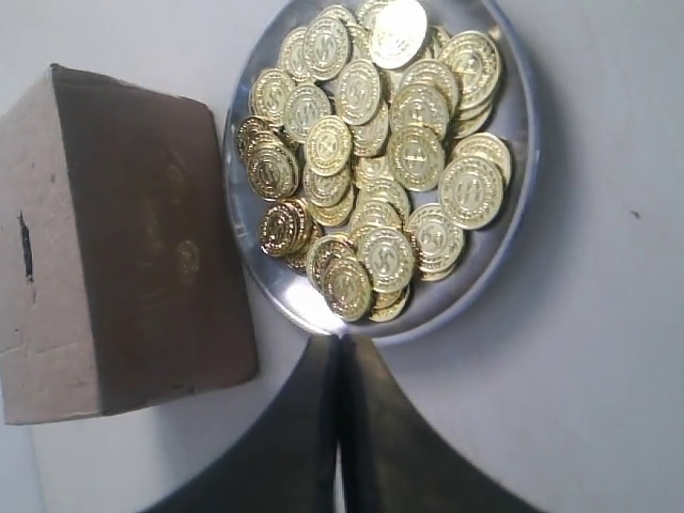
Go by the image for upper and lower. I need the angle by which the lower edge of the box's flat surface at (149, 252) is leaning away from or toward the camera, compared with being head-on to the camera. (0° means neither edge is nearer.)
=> 17 deg toward.
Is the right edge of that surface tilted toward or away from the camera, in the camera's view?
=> Away.
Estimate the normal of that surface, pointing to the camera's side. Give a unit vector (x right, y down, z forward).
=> x=0.75, y=-0.25, z=-0.62
